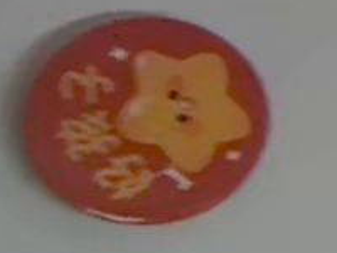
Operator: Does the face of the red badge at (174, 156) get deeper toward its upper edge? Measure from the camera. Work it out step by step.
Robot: Normal (right, down, forward): [0.46, -0.37, -0.81]
Result: Yes.
